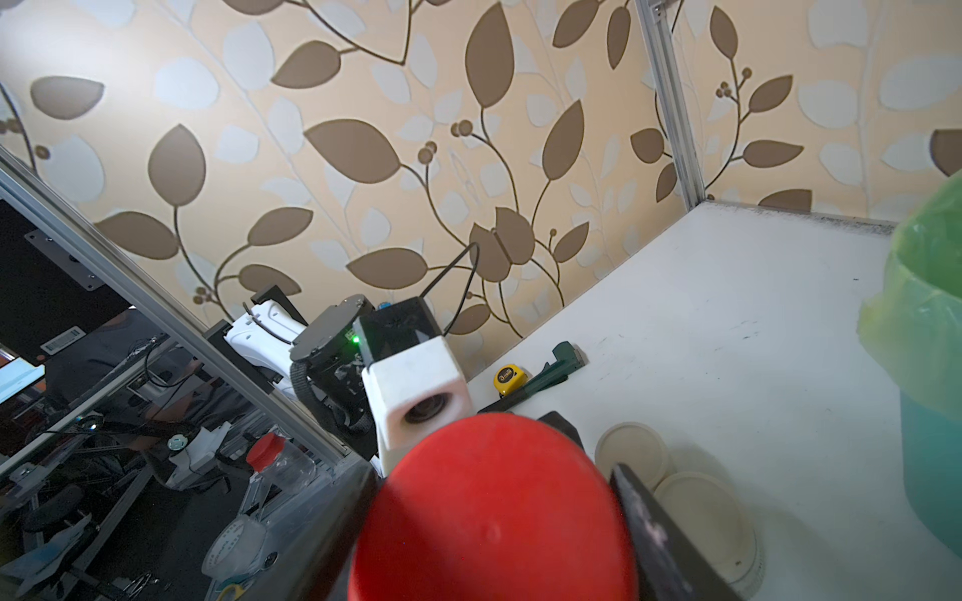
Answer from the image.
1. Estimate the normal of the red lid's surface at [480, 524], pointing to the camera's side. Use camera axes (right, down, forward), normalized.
(-0.16, -0.70, -0.70)
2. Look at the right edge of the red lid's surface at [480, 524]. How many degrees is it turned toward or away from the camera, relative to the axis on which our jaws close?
9° toward
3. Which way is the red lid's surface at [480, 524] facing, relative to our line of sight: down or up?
up
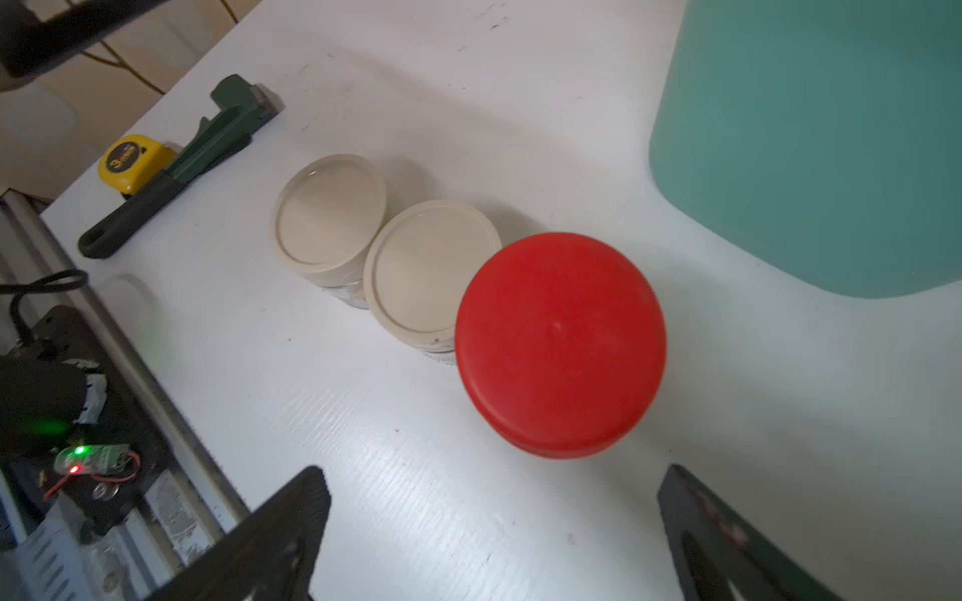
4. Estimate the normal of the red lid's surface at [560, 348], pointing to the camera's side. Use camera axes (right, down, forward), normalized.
(-0.14, -0.27, -0.95)
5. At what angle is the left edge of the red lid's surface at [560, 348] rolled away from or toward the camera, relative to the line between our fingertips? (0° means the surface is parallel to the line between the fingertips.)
7° away
